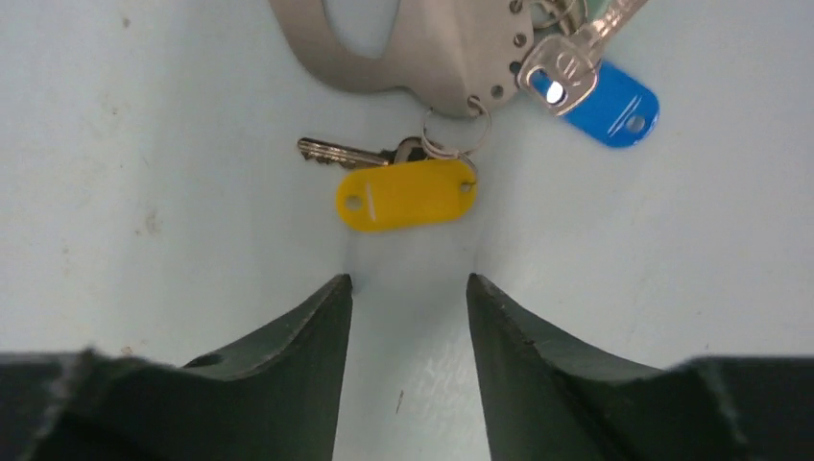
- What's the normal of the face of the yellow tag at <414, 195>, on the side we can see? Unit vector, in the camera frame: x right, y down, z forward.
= (0.05, 0.21, -0.98)
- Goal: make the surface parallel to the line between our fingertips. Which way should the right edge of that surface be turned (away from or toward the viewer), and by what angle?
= turn it toward the viewer by 4 degrees
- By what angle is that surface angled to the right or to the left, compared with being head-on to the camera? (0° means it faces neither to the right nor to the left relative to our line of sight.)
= right by 4 degrees
